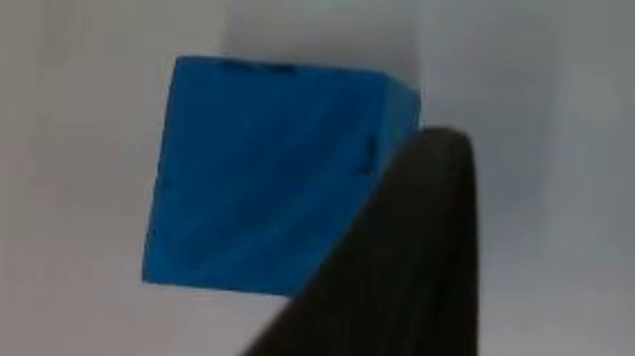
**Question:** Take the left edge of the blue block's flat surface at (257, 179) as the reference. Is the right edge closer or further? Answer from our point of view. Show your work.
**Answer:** Normal (right, down, forward): (-0.22, -0.04, -0.97)
Result: closer

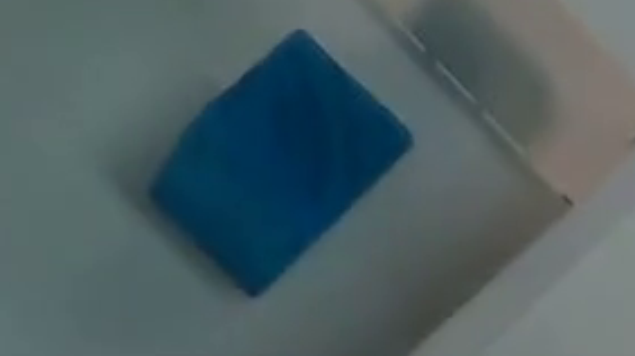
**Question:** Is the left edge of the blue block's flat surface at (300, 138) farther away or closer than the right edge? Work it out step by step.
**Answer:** Normal (right, down, forward): (0.27, -0.25, -0.93)
Result: closer

